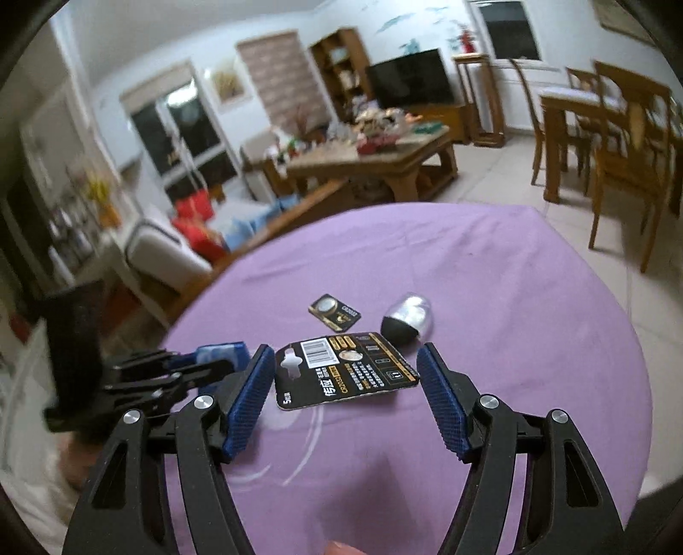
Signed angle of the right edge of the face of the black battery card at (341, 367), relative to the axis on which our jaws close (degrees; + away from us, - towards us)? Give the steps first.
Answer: Normal (right, down, forward): x=-0.01, y=-0.92, z=-0.39
Line between the fingertips: x=1.00, y=0.00, z=0.00
Result: -1
